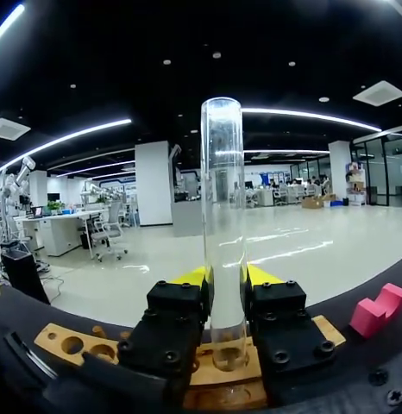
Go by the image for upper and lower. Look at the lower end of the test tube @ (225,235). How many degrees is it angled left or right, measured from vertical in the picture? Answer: right by 2 deg
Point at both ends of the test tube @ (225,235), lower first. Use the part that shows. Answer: (231,370) and (221,97)
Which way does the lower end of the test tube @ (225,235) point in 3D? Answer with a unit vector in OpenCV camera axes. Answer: [0.03, 1.00, -0.03]
